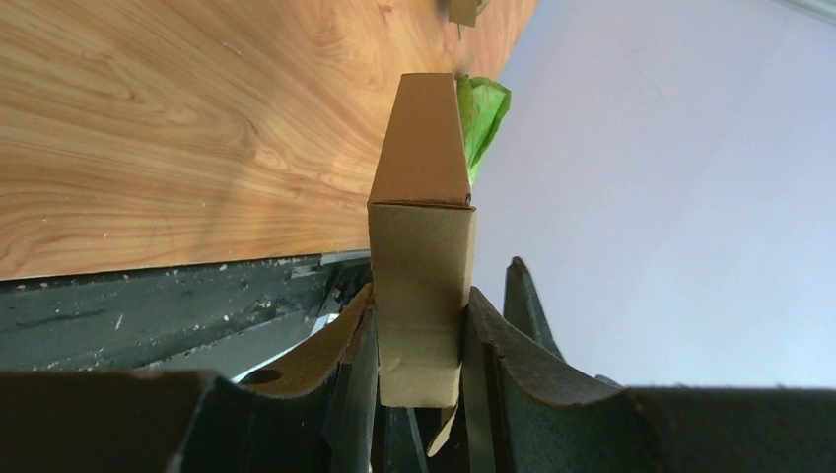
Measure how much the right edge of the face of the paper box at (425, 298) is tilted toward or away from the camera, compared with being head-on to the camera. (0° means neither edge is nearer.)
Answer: 0°
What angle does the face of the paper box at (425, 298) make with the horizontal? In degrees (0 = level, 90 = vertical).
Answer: 67°
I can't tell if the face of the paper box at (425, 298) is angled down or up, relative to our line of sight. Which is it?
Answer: down
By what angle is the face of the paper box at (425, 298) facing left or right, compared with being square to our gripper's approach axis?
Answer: 0°
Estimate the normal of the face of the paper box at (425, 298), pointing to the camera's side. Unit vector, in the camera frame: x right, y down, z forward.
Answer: [-0.01, 0.54, -0.84]
